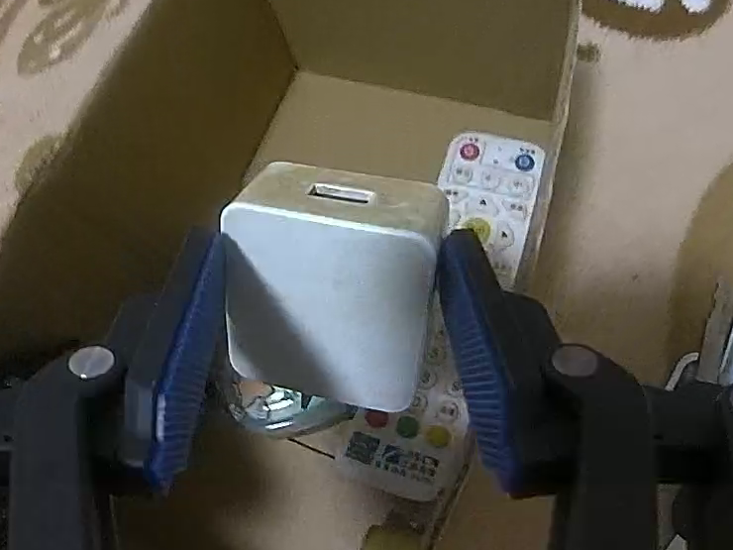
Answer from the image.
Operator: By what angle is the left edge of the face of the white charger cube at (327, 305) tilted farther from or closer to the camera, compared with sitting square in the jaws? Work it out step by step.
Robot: Normal (right, down, forward): x=-0.15, y=0.53, z=-0.83
Line between the fingertips: x=1.00, y=-0.01, z=0.06
Result: 12 degrees farther
